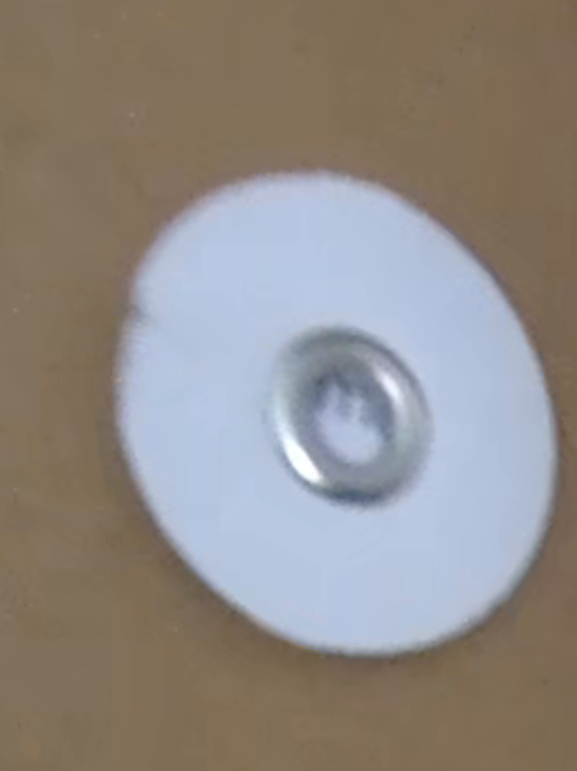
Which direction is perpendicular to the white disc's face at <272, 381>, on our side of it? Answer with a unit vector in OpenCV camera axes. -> x=0.10, y=-0.31, z=-0.95
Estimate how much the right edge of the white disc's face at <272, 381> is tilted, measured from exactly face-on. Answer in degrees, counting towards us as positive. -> -6
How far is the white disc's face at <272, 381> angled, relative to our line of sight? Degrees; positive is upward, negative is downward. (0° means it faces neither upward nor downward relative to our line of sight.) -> 18
